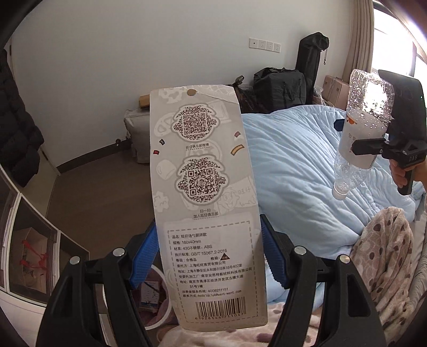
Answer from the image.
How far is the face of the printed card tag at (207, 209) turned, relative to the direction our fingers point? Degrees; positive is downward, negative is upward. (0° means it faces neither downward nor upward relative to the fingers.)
-28

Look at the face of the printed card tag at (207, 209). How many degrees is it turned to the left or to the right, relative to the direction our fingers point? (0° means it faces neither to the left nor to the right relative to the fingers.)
6 degrees to the left

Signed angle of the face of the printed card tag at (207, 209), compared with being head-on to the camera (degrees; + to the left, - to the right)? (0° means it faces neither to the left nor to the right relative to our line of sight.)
6

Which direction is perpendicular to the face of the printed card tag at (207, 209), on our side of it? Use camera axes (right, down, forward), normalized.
[-0.06, -0.24, -0.97]

